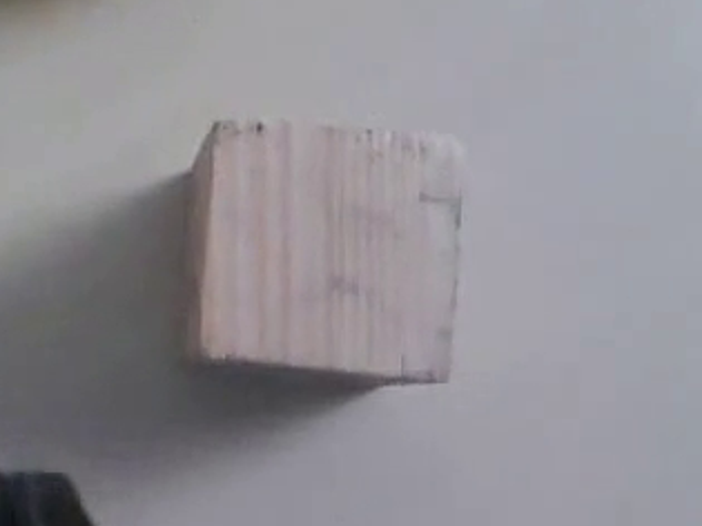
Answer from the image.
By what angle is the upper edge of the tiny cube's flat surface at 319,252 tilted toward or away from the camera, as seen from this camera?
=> away from the camera by 8°
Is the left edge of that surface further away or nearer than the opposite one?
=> nearer
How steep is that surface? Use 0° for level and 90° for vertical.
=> 1°
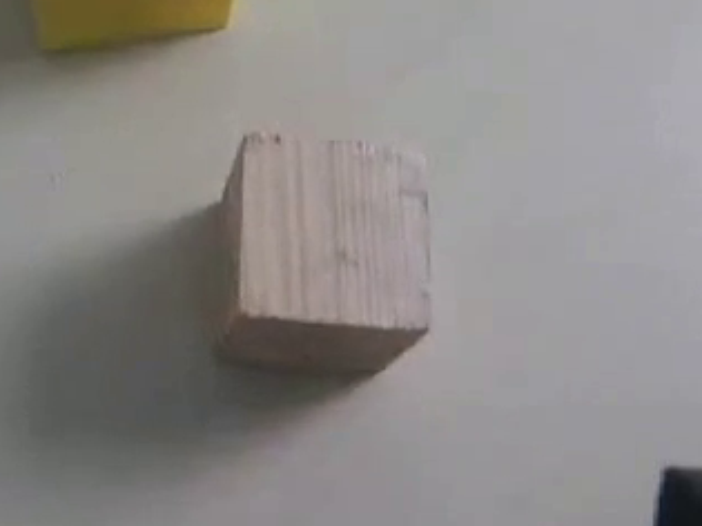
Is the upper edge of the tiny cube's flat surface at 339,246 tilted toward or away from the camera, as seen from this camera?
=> away from the camera
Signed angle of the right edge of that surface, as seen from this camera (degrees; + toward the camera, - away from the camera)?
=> -14
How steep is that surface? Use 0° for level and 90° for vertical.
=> 1°
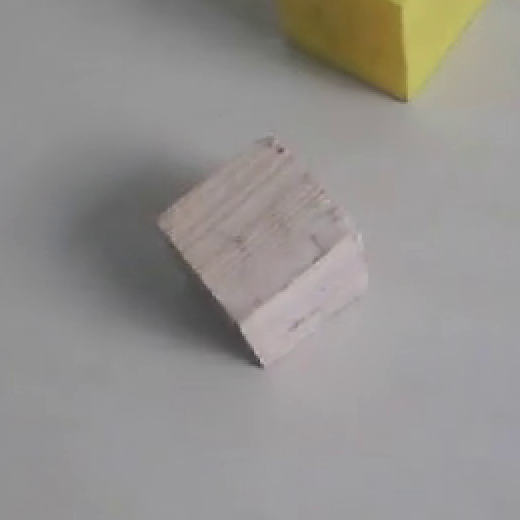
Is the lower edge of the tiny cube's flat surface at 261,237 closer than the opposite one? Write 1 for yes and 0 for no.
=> 1
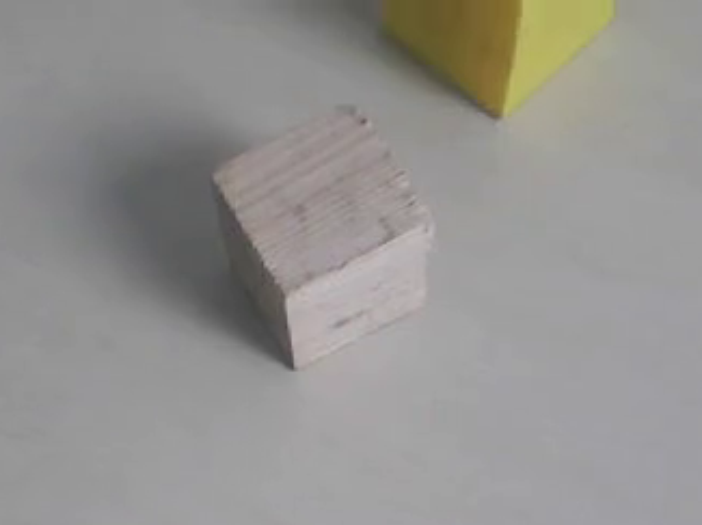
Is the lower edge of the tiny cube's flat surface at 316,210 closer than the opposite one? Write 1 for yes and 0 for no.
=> 1
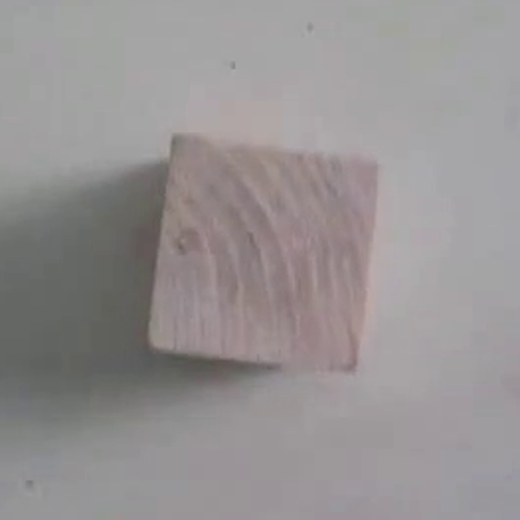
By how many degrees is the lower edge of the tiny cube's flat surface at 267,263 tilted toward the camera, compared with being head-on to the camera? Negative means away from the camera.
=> 2
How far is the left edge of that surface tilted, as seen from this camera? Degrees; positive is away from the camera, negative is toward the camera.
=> -4
